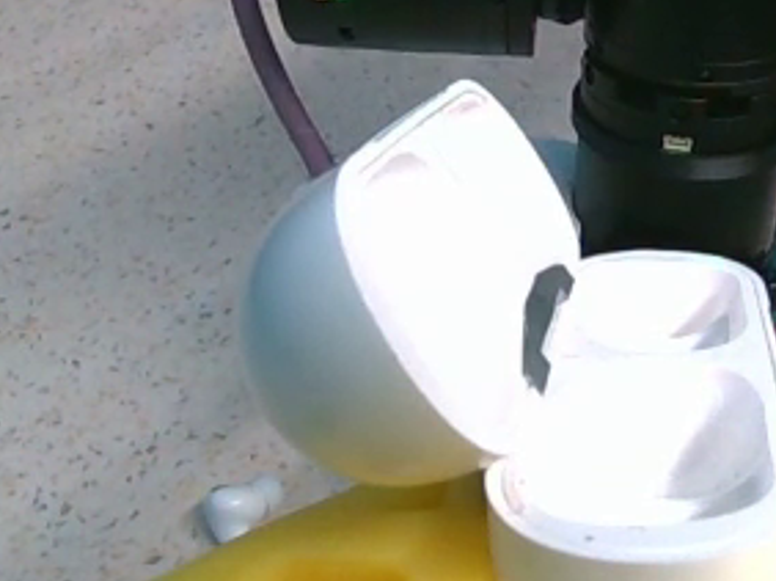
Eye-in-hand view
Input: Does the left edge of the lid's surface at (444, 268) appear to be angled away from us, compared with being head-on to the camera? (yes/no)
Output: No.
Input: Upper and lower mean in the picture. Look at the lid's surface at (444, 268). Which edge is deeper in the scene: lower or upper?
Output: Upper.
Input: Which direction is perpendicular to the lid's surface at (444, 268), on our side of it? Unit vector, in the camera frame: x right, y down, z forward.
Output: (0.76, -0.44, -0.47)
